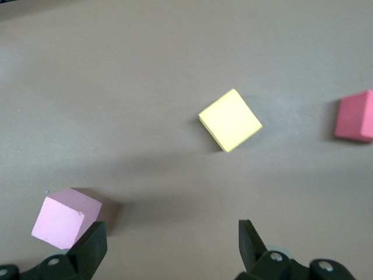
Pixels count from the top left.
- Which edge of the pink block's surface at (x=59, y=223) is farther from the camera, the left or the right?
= left
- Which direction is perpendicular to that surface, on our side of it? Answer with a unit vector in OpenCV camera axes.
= (-0.08, -0.02, -1.00)
